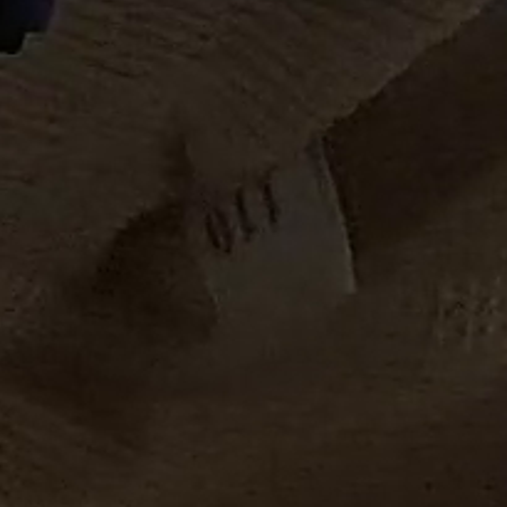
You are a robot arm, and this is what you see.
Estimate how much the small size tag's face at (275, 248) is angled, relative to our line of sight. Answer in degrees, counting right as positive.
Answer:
12
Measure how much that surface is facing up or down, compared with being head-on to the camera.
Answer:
22° down
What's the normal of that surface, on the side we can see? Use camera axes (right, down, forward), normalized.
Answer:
(0.17, 0.37, -0.91)
